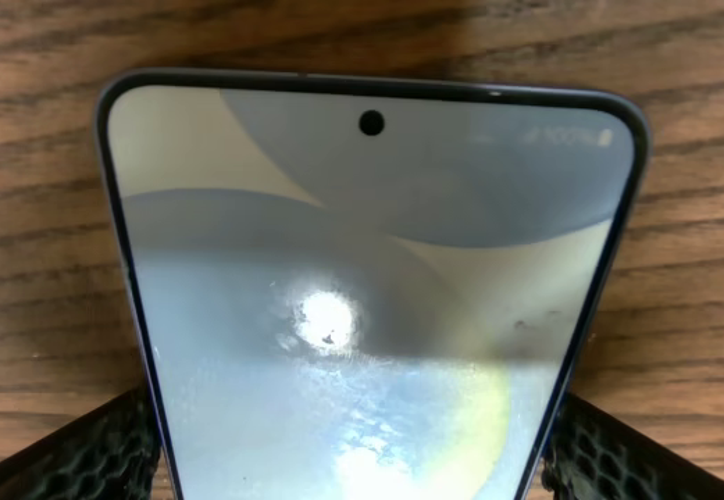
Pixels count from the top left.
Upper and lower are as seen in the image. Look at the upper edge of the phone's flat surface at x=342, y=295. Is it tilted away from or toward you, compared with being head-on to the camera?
toward me
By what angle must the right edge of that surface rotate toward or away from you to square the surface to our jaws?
turn it away from me by 1°
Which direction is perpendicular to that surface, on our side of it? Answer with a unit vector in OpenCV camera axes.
x=0.00, y=0.43, z=-0.91
